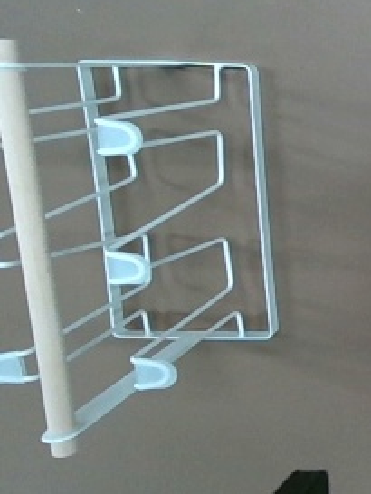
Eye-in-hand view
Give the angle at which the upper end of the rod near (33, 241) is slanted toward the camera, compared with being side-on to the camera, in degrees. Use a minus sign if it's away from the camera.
16
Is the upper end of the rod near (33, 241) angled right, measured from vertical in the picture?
No.
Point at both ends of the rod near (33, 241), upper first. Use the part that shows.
(1, 40) and (62, 436)
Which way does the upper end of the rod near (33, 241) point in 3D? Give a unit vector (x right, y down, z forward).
x=-0.08, y=-0.95, z=-0.29
